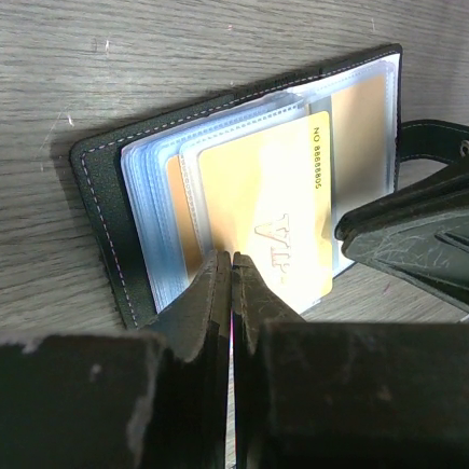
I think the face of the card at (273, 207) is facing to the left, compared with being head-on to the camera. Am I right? No.
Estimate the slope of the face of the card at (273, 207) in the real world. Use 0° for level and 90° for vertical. 1°.
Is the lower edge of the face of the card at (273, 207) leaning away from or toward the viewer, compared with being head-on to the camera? Away from the viewer.
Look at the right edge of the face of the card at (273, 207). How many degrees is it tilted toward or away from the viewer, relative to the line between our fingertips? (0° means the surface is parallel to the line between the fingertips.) Away from the viewer by 37°.
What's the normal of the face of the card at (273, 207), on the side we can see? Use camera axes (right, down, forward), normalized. [0.61, 0.30, -0.74]
